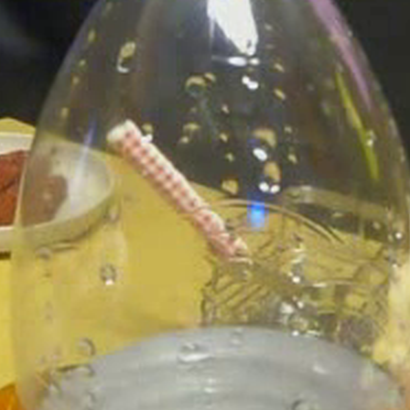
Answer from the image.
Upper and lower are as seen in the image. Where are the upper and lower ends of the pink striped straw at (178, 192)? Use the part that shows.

(115, 125) and (242, 259)

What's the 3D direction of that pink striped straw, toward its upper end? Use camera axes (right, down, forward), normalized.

[-0.64, -0.77, -0.02]

